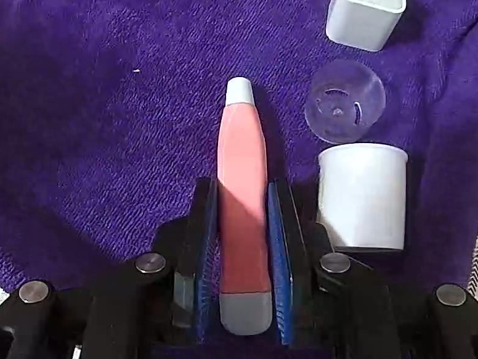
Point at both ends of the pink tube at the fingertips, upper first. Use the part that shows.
239,77 and 247,335
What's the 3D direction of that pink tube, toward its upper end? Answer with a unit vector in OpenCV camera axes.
(-0.02, -0.97, 0.25)
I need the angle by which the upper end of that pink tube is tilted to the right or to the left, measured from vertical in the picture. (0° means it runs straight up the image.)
To the left by 2 degrees.
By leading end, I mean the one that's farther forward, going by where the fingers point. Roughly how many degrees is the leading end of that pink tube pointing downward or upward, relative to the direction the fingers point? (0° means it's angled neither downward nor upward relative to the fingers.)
Upward by 48 degrees.
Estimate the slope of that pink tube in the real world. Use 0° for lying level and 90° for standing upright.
2 degrees.
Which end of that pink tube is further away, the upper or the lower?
The upper end.
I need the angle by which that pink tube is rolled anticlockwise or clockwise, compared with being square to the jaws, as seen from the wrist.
Anticlockwise by 2 degrees.
